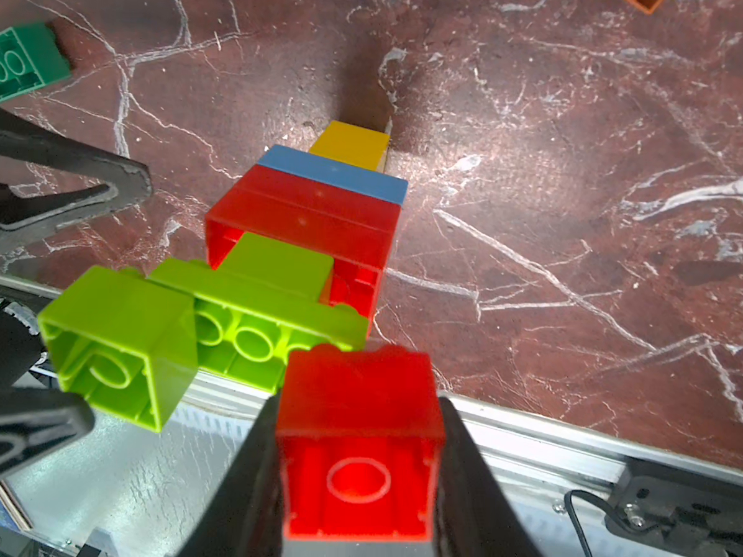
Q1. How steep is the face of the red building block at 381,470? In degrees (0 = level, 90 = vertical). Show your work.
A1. Normal (right, down, forward): x=0.08, y=0.44, z=-0.89
Up: x=-0.23, y=0.63, z=-0.74
Result: 23 degrees

